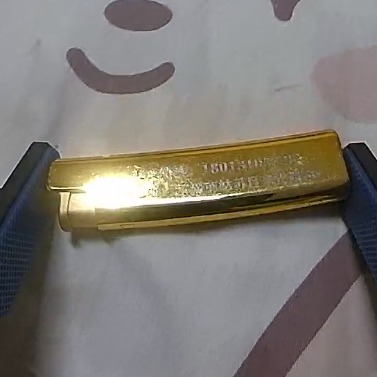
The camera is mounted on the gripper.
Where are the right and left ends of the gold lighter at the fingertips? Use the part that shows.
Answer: (346, 159) and (48, 202)
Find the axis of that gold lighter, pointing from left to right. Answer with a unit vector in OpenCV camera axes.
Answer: x=0.99, y=-0.14, z=-0.01
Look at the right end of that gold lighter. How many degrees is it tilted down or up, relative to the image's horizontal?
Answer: 8 deg up.
